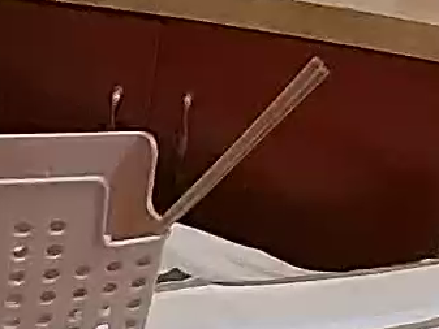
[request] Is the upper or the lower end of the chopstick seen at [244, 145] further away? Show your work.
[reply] Ends: upper [323, 62]; lower [162, 226]
Axis, lower to upper (right, down, forward): x=0.70, y=-0.69, z=-0.19
Result: the lower end
